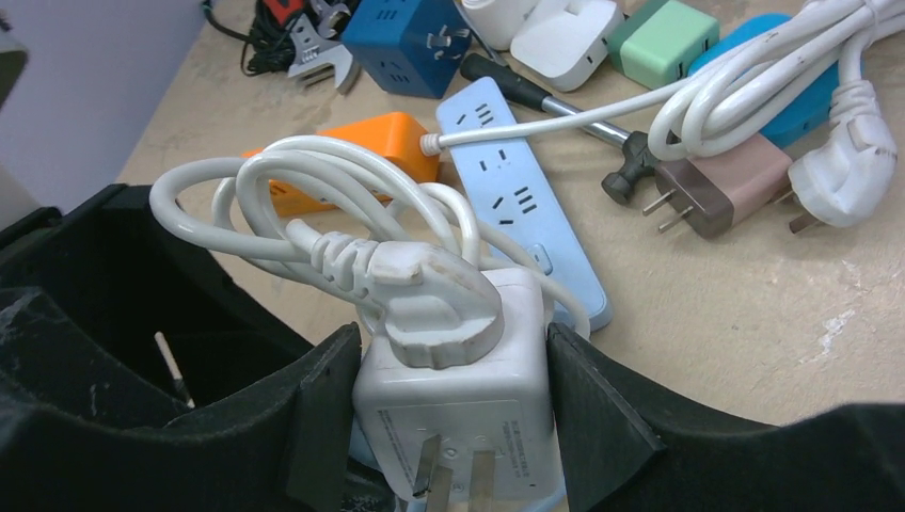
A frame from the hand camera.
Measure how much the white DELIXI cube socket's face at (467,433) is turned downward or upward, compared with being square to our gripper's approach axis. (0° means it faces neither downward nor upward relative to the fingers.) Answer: Up by 18 degrees
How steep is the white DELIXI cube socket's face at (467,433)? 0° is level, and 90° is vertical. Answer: 54 degrees
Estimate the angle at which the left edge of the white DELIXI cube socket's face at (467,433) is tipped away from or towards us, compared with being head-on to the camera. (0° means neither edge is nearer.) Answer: Away by 4 degrees
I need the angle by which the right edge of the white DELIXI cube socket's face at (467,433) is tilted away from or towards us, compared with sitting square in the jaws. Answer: Towards by 4 degrees
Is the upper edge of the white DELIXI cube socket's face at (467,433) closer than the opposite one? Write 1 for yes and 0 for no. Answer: 1
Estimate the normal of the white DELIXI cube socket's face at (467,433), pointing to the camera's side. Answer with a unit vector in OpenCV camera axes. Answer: (-0.08, 0.47, -0.88)
